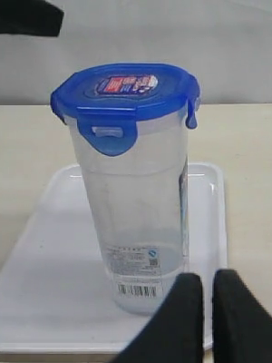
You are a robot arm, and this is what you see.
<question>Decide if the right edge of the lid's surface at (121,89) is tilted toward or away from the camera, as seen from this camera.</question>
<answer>Toward the camera.</answer>
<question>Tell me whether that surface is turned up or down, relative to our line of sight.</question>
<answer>Up.</answer>
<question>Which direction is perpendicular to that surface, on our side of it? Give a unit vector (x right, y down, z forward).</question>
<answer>(-0.10, -0.84, -0.54)</answer>
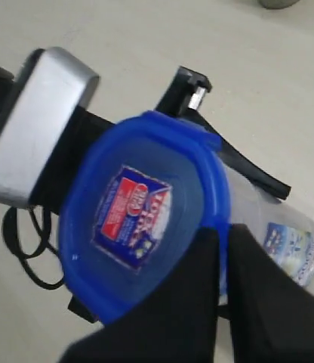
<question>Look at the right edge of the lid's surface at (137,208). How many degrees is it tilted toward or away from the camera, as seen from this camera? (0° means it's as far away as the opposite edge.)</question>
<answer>41 degrees toward the camera.</answer>
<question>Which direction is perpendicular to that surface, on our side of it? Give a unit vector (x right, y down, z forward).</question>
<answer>(-0.62, -0.12, -0.78)</answer>
